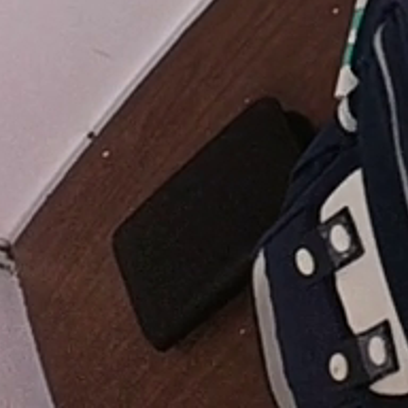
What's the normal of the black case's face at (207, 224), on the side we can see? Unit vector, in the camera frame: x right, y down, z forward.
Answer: [-0.73, -0.13, -0.68]
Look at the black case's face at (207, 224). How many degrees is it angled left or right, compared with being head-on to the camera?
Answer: 47 degrees left
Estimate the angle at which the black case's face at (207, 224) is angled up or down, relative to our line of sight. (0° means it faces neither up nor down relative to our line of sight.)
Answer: 9 degrees up
